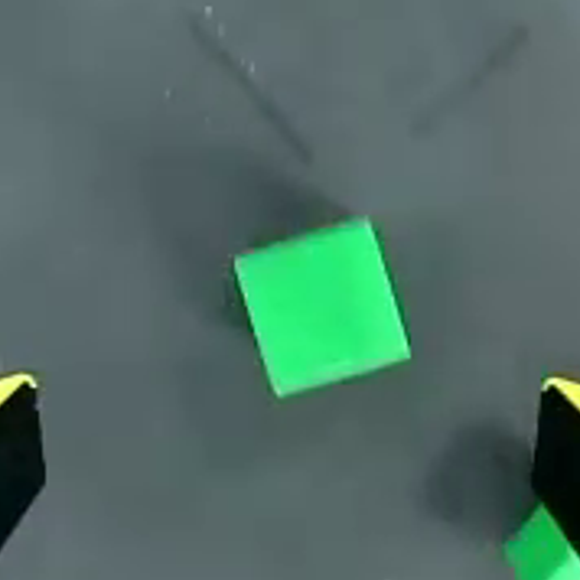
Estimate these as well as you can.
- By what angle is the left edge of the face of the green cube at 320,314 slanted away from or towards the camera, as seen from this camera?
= Towards by 6 degrees.
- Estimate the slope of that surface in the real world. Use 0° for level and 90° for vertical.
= 6 degrees.
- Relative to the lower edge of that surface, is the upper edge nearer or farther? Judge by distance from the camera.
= Nearer.
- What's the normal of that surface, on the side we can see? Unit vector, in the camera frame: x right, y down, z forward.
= (0.06, 0.14, -0.99)
